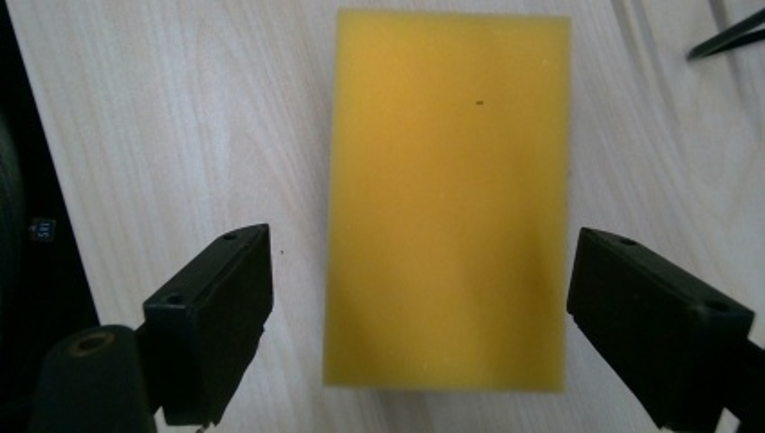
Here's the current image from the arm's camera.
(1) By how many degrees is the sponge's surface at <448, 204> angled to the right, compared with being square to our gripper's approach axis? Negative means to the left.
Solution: 0
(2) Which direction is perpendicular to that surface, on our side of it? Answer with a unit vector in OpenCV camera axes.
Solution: x=0.01, y=0.02, z=-1.00
